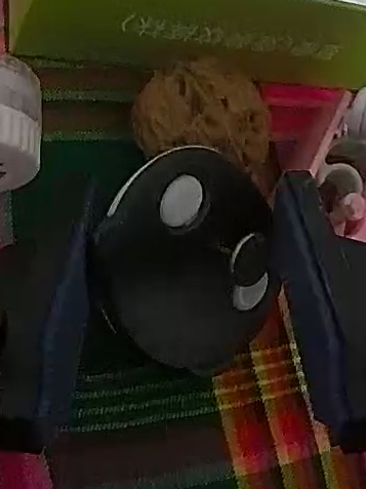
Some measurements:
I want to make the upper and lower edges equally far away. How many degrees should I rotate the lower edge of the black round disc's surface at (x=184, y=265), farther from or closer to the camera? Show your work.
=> Normal (right, down, forward): x=0.46, y=0.19, z=-0.87
Result: Turn it closer to the camera by 14 deg
